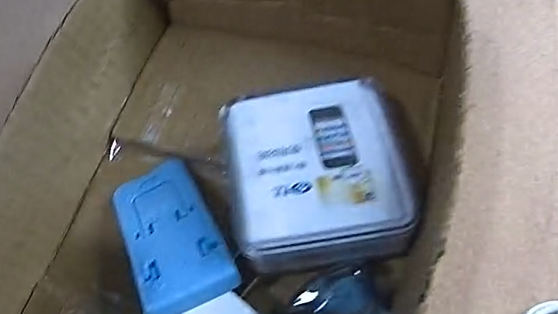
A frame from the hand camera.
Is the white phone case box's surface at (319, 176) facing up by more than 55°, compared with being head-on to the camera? No.
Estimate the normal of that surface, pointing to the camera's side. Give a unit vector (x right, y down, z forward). [-0.09, -0.53, -0.84]
